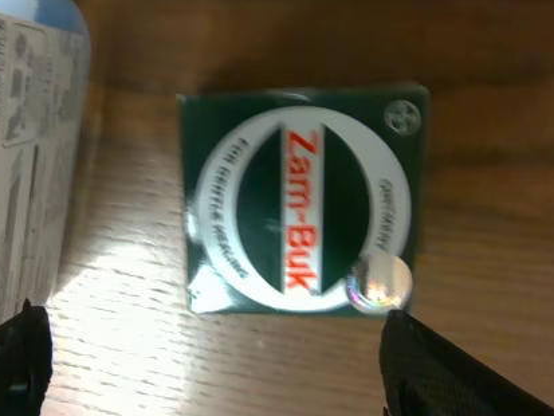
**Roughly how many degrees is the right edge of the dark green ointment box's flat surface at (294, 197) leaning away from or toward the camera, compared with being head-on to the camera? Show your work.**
Normal (right, down, forward): x=0.01, y=0.21, z=-0.98
Result: 3 degrees away from the camera

